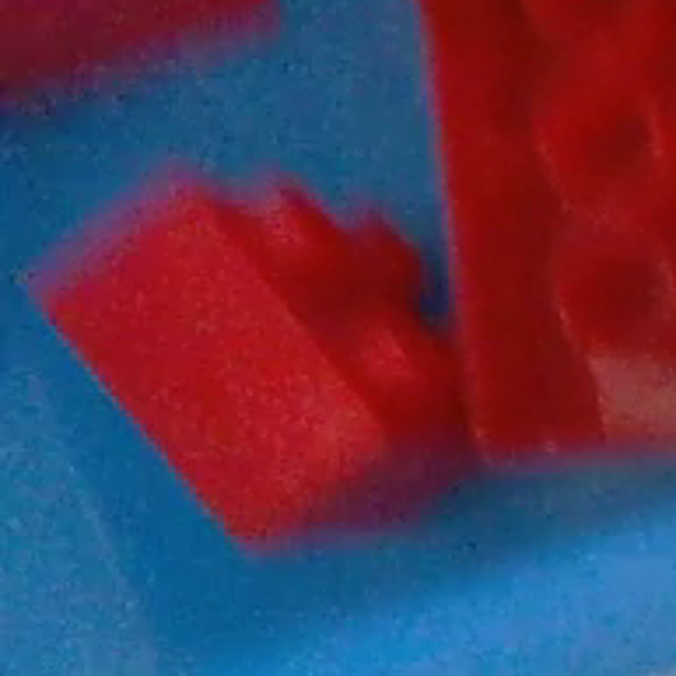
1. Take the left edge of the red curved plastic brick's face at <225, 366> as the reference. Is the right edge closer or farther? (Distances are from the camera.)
Closer
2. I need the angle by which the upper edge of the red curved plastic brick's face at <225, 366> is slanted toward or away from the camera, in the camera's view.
Away by 4°
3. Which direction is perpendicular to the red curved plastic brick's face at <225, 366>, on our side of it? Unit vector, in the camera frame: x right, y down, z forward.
(-0.48, -0.08, -0.87)
